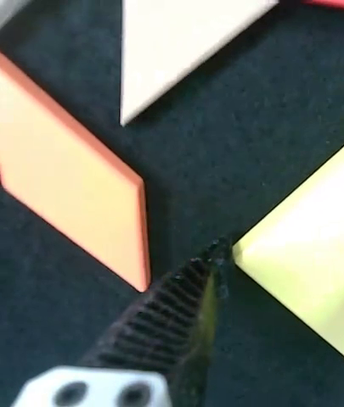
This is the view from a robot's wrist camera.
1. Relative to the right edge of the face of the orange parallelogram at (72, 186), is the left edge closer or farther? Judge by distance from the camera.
Farther.
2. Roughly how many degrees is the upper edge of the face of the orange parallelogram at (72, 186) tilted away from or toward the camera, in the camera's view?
27 degrees toward.
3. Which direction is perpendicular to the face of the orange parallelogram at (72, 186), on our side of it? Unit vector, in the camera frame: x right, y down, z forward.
[-0.21, 0.46, -0.86]
